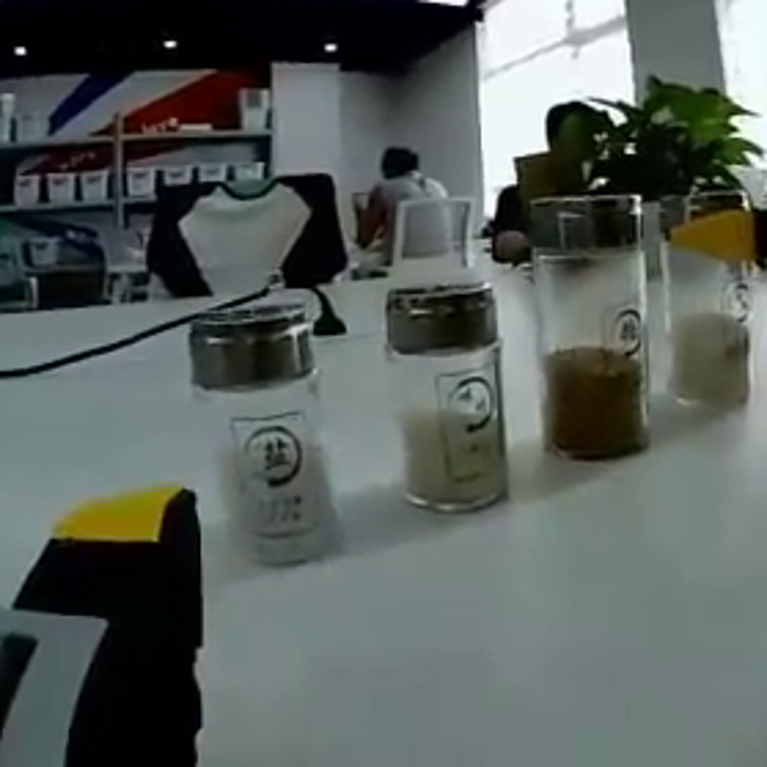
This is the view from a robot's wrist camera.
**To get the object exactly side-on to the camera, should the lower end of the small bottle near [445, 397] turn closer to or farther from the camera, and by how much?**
turn it closer to the camera by 15°

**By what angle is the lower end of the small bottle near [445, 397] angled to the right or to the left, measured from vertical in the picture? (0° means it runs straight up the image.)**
to the right by 8°

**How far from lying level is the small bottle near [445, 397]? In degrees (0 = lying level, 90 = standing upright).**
86°

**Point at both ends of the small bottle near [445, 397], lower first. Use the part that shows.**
[461, 509] and [431, 284]

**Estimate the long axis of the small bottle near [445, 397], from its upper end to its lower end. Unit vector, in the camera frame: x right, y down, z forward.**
[0.13, 0.97, 0.21]

